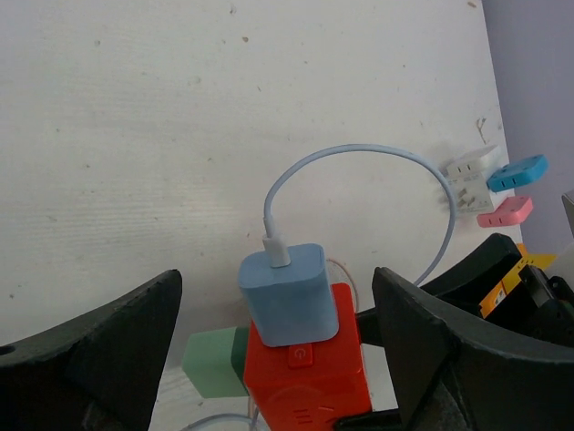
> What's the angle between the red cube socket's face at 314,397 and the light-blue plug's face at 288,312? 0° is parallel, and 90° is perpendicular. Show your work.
Normal (right, down, forward): x=-0.03, y=0.55, z=-0.84
Other normal: x=-0.01, y=0.53, z=-0.85
Result: 2°
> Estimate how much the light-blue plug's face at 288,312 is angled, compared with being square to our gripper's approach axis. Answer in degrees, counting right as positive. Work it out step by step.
Normal (right, down, forward): x=-0.01, y=0.53, z=-0.85
Fingers: x=0.01, y=-0.75, z=0.67
Result: 0
